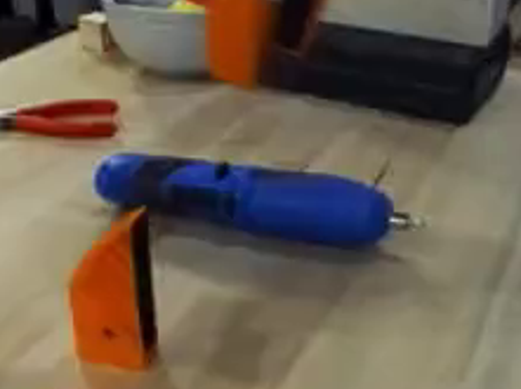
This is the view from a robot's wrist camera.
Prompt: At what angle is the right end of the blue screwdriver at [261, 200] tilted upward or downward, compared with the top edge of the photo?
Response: downward by 9 degrees

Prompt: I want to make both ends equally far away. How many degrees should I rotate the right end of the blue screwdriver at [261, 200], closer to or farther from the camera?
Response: turn it farther from the camera by 20 degrees

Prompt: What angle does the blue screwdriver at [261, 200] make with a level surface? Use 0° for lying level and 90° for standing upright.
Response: 1 degree

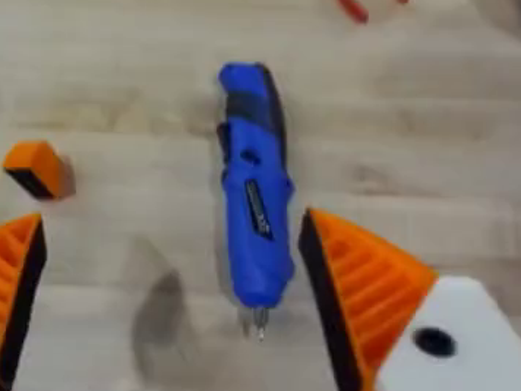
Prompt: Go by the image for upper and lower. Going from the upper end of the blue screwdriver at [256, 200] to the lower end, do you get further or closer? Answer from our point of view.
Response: closer

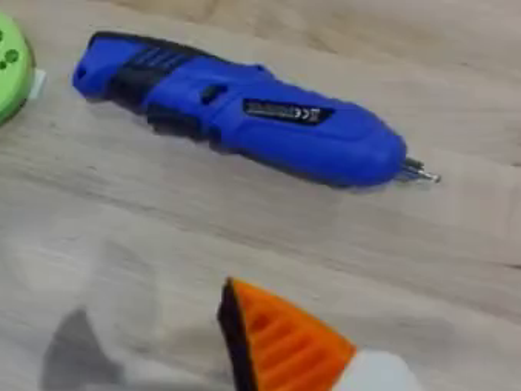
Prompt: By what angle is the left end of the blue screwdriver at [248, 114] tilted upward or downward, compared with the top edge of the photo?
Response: upward by 20 degrees

